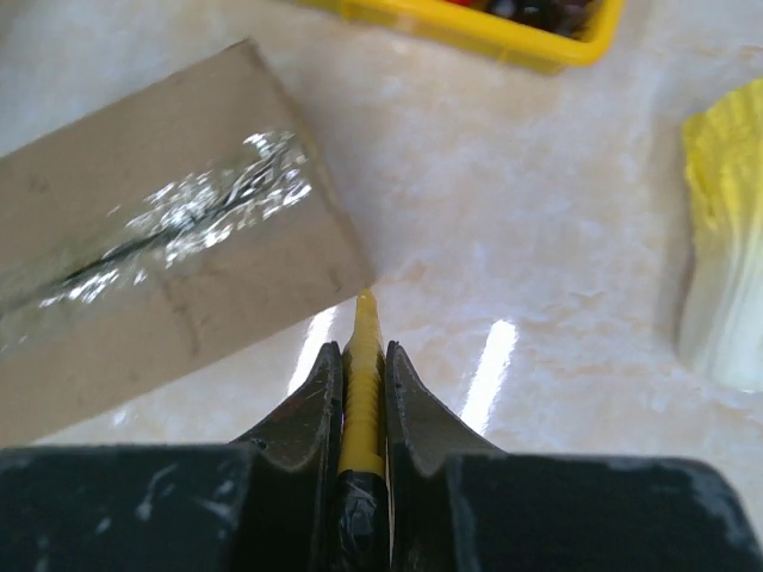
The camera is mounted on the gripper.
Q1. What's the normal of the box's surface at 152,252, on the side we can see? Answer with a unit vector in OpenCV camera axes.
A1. (-0.04, 0.05, -1.00)

